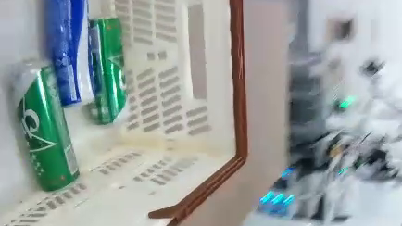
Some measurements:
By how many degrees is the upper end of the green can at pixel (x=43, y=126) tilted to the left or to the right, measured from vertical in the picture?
15° left
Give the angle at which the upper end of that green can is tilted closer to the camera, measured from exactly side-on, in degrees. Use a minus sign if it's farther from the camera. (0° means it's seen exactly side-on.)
19
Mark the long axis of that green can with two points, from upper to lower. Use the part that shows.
(x=29, y=63) and (x=62, y=188)
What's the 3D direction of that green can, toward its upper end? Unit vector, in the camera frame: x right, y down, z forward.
x=-0.09, y=-0.93, z=-0.37
